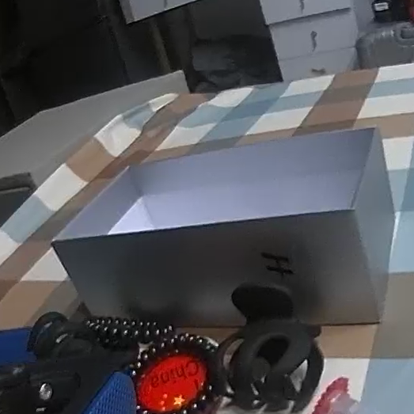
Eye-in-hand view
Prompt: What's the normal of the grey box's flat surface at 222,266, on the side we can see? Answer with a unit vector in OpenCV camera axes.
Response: (-0.39, 0.51, -0.77)

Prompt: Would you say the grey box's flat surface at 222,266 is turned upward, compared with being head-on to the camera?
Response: No

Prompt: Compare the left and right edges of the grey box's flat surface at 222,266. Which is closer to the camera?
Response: Right

